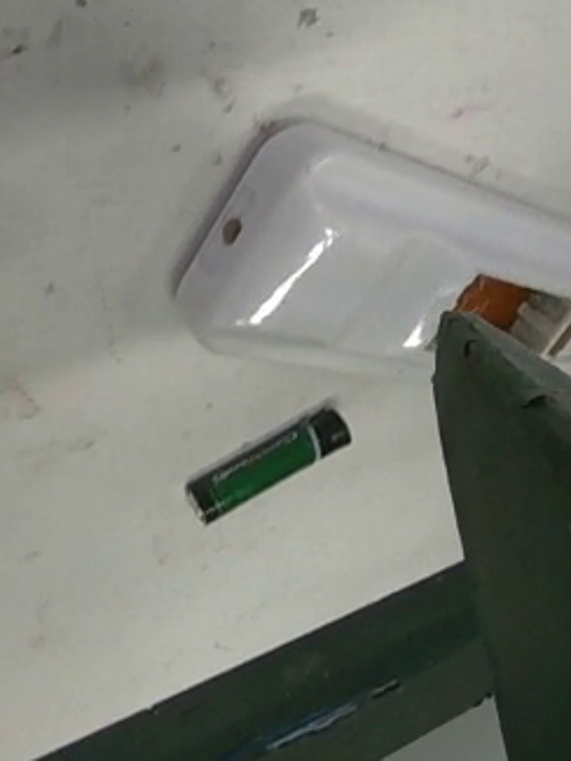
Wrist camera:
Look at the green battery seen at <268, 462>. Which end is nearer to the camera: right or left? left
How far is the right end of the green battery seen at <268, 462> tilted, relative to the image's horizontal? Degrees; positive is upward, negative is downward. 28
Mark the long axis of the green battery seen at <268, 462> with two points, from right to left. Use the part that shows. <344, 421> and <191, 503>
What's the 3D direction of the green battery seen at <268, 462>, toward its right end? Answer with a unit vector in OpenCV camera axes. x=0.86, y=-0.44, z=0.25
